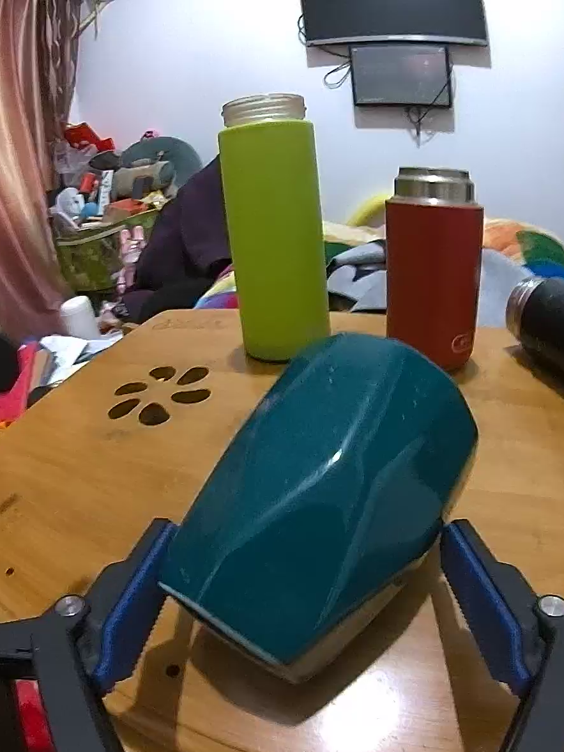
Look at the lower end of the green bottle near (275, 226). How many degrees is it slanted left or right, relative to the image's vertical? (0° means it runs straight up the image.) 4 degrees right
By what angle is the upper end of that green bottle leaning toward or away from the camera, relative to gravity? 0 degrees
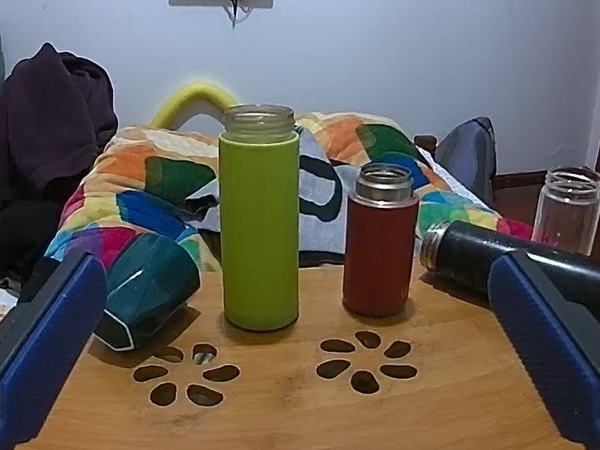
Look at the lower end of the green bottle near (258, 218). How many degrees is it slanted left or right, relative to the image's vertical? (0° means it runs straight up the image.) 1 degree right
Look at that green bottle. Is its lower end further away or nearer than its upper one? further away
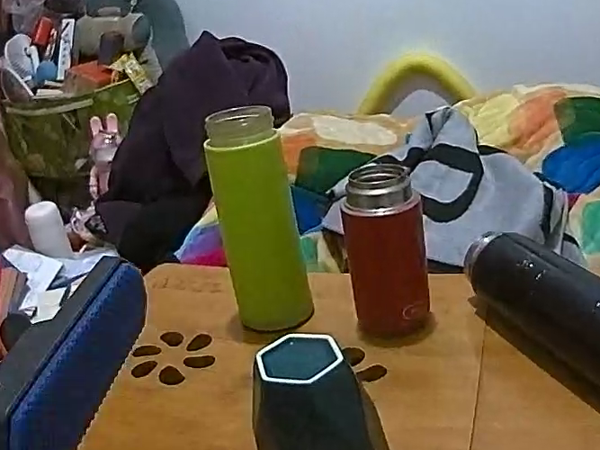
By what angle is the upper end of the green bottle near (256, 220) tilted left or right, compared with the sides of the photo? 12 degrees left
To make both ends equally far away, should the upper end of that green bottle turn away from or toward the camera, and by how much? turn it 21 degrees away from the camera
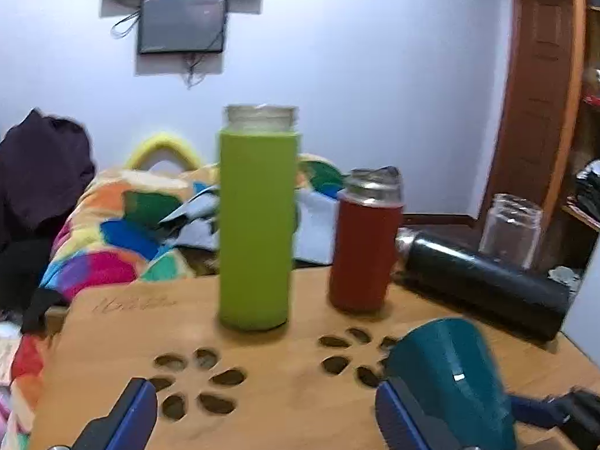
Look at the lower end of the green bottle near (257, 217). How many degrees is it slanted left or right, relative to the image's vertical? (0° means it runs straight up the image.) 2 degrees left
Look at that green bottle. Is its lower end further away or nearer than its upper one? further away
